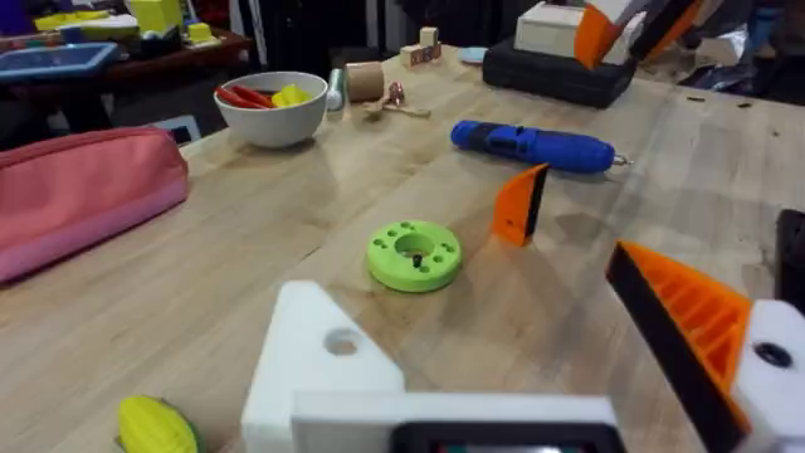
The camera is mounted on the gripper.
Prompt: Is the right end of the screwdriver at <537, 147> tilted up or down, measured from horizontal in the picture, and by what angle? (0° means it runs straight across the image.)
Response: down by 10 degrees

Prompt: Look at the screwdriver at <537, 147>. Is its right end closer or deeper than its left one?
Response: closer

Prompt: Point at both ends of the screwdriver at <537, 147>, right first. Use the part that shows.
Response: <632, 162> and <451, 132>

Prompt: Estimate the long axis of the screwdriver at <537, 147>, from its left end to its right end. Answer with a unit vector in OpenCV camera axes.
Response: [0.88, 0.24, -0.41]

